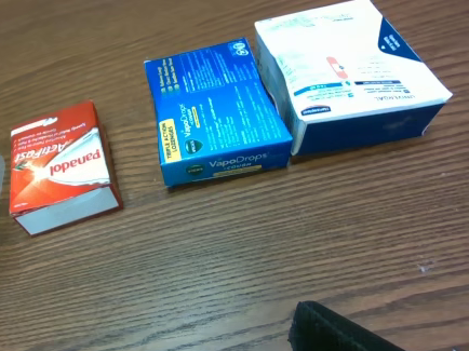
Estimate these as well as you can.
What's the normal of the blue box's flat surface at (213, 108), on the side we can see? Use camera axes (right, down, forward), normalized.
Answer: x=-0.01, y=-0.57, z=-0.82
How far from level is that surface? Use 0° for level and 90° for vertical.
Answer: 2°
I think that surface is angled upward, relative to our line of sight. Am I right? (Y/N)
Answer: Y
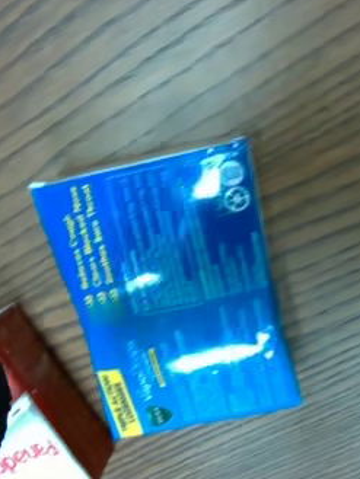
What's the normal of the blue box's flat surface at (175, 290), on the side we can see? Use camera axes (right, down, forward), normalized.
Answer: x=-0.14, y=0.30, z=-0.94
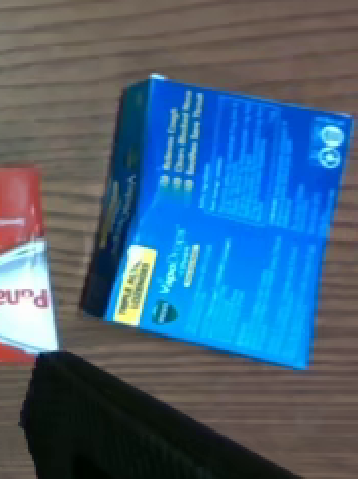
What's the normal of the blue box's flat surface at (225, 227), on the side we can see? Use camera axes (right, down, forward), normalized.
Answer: x=0.43, y=0.02, z=-0.90
